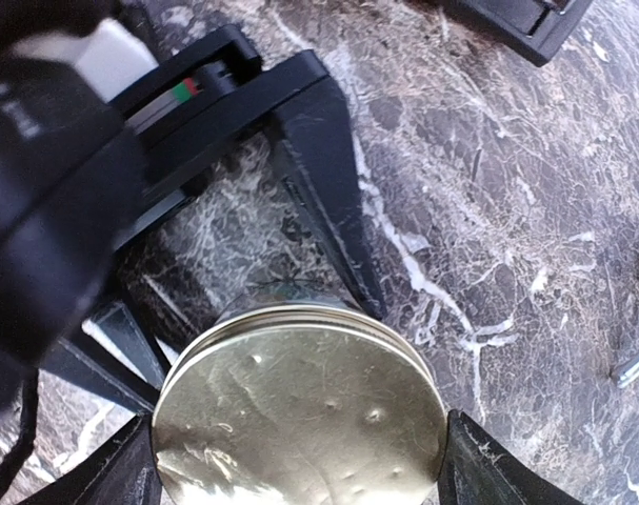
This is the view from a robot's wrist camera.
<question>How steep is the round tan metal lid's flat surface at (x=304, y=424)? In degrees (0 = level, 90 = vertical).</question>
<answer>3°</answer>
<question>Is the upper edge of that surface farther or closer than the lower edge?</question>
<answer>Closer</answer>
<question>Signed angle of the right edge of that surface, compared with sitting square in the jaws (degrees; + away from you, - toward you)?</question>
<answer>1</answer>
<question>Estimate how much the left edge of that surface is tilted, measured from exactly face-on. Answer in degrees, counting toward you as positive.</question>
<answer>2</answer>
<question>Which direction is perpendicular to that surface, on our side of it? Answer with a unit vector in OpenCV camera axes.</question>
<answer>(0.07, 0.09, -0.99)</answer>
